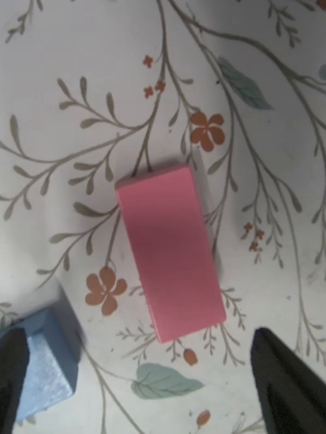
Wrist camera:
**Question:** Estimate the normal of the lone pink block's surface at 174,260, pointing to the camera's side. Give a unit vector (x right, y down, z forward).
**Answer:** [0.17, 0.25, -0.95]

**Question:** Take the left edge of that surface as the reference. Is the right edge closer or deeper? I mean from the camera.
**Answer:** deeper

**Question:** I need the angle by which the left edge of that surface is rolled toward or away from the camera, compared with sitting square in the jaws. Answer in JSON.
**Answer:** {"direction": "toward", "degrees": 5}

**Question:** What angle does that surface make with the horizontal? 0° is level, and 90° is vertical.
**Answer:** 1 deg

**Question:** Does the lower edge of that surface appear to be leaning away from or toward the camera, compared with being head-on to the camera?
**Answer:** away

